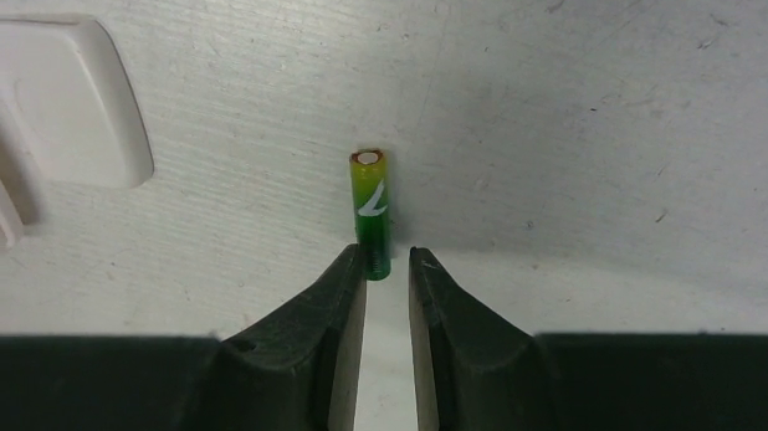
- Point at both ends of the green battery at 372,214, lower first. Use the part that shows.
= 379,280 and 365,149
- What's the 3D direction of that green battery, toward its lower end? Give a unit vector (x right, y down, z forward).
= x=0.07, y=0.80, z=0.60
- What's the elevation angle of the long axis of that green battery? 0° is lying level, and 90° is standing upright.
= 1 degree
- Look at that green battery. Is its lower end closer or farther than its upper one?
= farther
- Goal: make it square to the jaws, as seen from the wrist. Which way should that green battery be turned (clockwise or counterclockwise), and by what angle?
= turn it CW by 4 degrees
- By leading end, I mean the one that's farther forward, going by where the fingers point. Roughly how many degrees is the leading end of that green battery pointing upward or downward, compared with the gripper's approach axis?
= up by 75 degrees
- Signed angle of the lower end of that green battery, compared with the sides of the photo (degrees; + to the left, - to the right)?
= -6
